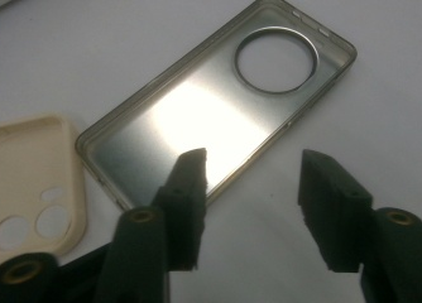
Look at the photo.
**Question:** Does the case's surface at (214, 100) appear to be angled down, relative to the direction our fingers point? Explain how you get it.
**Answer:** Normal (right, down, forward): (-0.06, -0.38, -0.92)
Fingers: (0.06, -0.29, 0.95)
Result: nope

